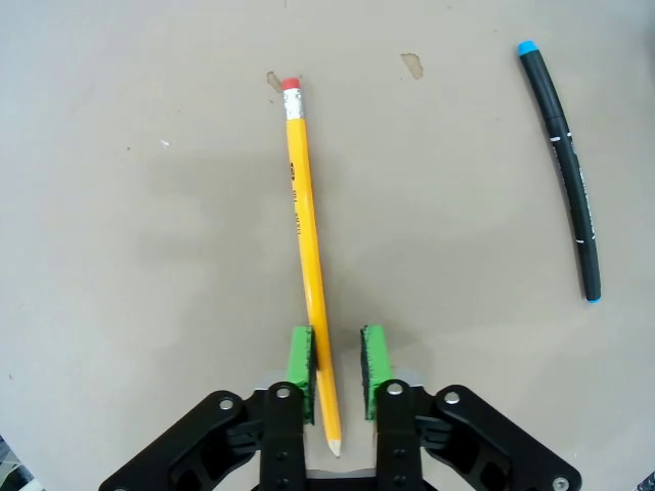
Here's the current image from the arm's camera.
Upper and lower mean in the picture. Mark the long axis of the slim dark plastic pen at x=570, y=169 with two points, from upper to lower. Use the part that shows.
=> x=525, y=41 and x=593, y=302
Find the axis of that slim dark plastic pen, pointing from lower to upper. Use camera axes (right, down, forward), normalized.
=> x=-0.37, y=-0.91, z=-0.18
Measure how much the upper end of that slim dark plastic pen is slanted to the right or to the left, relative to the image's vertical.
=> 15 degrees left.
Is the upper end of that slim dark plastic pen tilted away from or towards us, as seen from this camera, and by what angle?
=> 12 degrees towards.
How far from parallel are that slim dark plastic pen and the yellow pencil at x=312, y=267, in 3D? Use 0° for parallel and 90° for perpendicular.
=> 15 degrees.
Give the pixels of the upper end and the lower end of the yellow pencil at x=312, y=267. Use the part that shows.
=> x=289, y=78 and x=338, y=455
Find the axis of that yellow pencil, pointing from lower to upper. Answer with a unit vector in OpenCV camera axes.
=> x=-0.12, y=-0.98, z=-0.16
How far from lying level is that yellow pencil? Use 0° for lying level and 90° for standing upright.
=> 2 degrees.
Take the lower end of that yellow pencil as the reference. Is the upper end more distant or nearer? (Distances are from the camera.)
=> Nearer.
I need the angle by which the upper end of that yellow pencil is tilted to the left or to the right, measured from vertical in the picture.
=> 7 degrees left.
